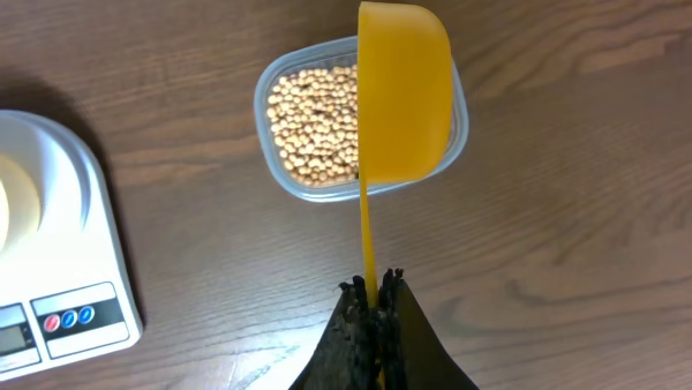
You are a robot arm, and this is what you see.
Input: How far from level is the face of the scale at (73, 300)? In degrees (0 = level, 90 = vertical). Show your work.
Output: Normal (right, down, forward): [0.06, 0.12, -0.99]
Up: [0.03, 0.01, -1.00]
Result: 7 degrees.
